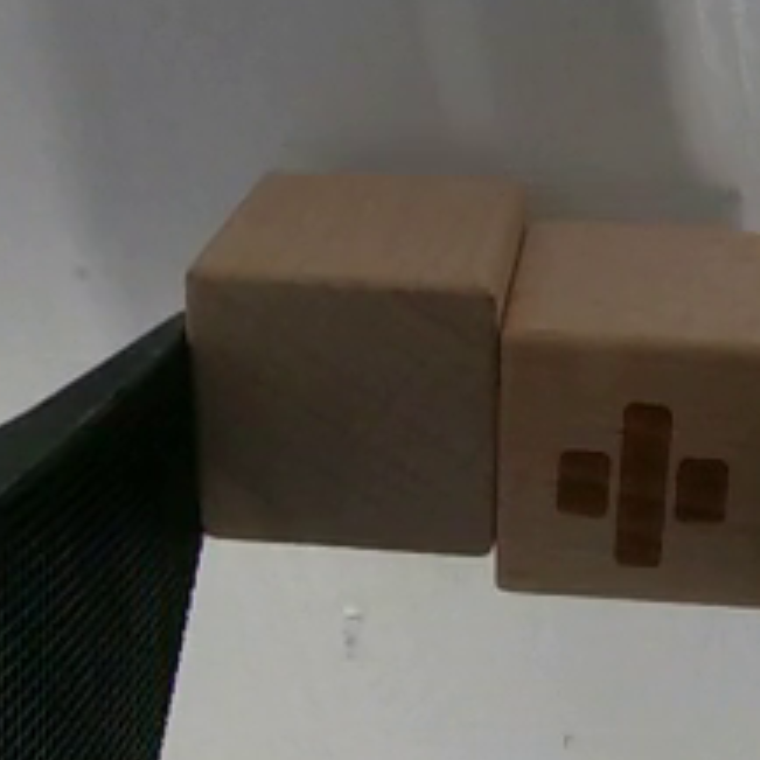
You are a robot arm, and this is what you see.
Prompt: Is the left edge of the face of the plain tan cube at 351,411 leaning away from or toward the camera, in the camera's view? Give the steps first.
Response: Normal (right, down, forward): (-0.21, 0.44, -0.87)
Result: away from the camera

